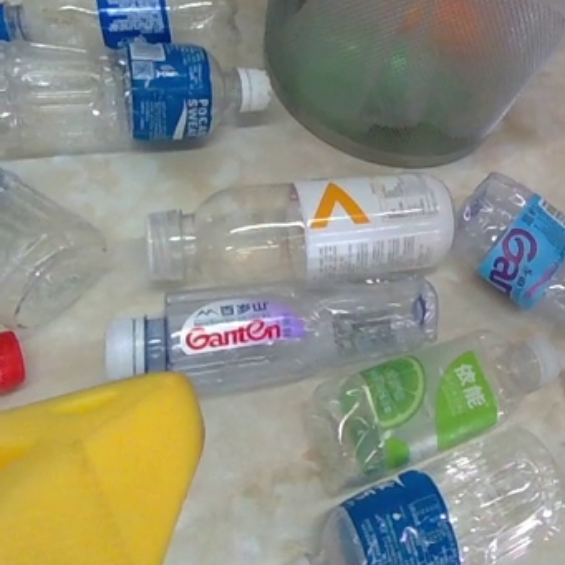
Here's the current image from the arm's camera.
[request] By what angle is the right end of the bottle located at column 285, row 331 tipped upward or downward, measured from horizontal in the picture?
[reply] Upward by 6°.
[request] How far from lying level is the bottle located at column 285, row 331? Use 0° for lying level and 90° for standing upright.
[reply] 4°.
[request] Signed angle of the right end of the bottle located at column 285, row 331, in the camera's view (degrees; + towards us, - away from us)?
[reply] -15
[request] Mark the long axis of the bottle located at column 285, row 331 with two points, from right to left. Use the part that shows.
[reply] column 438, row 315 and column 106, row 349
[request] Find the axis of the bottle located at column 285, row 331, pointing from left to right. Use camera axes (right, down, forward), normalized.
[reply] x=0.97, y=-0.04, z=0.25
